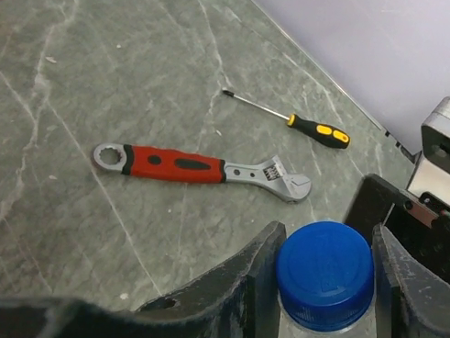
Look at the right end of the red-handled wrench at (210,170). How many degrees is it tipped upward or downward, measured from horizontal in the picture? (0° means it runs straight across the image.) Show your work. Ends: right (311,182); left (92,155)
Result: Down by 7 degrees.
